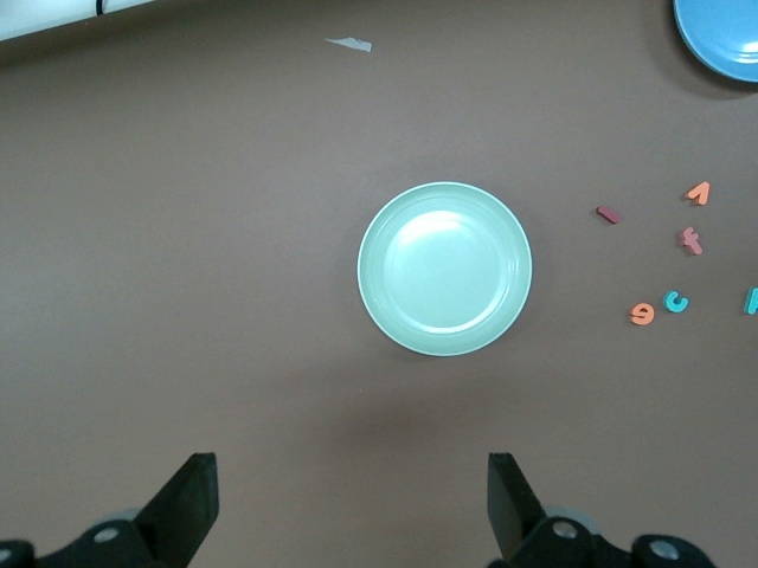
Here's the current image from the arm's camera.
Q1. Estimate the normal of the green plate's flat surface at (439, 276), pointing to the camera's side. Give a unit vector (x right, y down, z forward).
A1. [-0.03, 0.06, -1.00]

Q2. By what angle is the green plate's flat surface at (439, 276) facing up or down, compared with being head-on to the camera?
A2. 2° down

